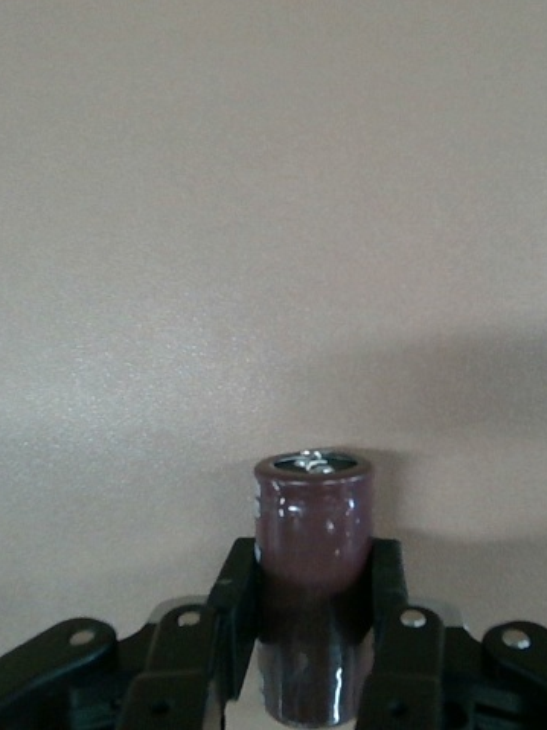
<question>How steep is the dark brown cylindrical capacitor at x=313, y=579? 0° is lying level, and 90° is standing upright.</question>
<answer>4 degrees.</answer>
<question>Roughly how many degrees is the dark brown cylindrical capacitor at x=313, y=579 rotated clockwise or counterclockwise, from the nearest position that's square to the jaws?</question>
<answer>Clockwise by 2 degrees.</answer>
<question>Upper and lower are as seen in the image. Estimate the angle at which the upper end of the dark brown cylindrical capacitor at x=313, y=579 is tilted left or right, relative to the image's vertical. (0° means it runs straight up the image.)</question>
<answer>0 degrees.</answer>
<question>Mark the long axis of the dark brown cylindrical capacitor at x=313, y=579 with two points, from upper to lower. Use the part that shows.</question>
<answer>x=314, y=450 and x=313, y=726</answer>
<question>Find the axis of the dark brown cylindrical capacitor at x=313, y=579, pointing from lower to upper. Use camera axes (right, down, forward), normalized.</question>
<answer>x=0.00, y=-1.00, z=-0.05</answer>
